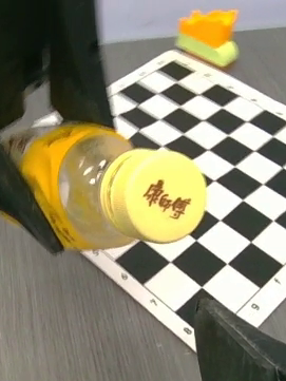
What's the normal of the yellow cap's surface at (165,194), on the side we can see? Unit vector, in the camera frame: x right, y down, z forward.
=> (0.39, 0.13, -0.91)
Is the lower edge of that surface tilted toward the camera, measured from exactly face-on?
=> no
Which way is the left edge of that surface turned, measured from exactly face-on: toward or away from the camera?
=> toward
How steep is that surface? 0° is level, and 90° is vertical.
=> 54 degrees
